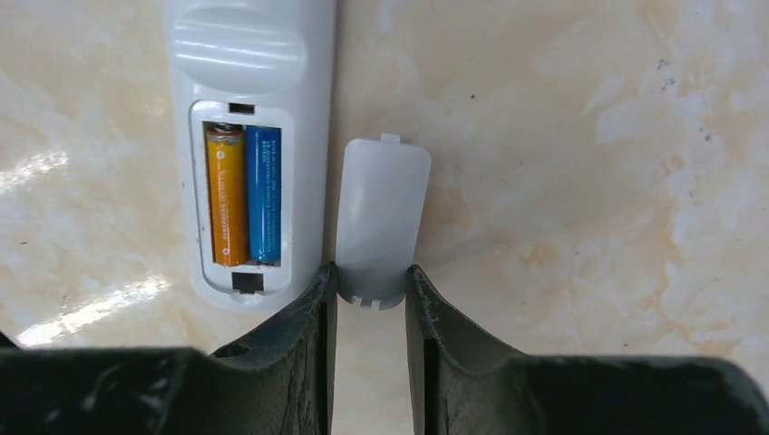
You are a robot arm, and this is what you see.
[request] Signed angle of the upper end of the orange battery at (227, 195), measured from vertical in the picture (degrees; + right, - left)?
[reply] -2
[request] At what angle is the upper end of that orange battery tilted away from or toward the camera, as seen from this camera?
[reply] 22° toward the camera.
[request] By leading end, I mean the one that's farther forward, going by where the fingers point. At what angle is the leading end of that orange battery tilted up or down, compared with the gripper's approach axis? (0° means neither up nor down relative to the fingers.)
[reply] 64° up.
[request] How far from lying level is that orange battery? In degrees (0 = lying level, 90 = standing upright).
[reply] 1°.
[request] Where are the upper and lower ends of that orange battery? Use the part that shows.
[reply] (224, 123) and (229, 266)
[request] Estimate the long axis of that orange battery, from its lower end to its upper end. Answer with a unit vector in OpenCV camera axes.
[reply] x=0.13, y=-0.91, z=-0.40
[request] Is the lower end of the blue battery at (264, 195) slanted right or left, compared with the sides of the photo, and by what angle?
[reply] 1° right.
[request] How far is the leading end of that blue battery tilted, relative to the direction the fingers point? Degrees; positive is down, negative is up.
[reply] -64
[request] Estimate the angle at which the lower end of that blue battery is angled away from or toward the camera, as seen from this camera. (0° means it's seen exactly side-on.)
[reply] 21° away from the camera.
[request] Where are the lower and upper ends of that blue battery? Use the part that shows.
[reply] (265, 262) and (262, 127)
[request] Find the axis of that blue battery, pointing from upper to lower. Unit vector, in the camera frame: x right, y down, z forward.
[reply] x=-0.10, y=0.91, z=0.39
